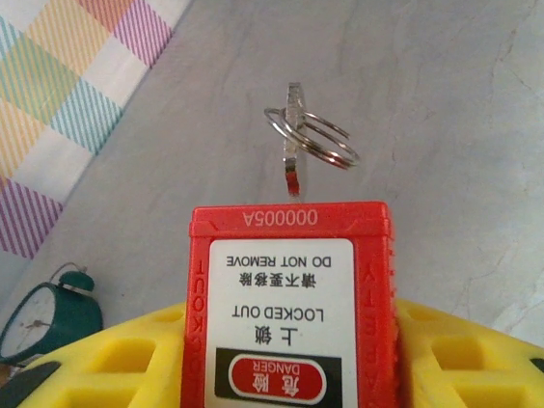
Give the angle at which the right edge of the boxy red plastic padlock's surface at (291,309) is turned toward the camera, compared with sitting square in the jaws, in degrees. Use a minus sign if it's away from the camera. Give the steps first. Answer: Normal (right, down, forward): (-0.28, -0.16, -0.95)
Line between the fingertips: (1.00, -0.01, -0.05)
Result: 14
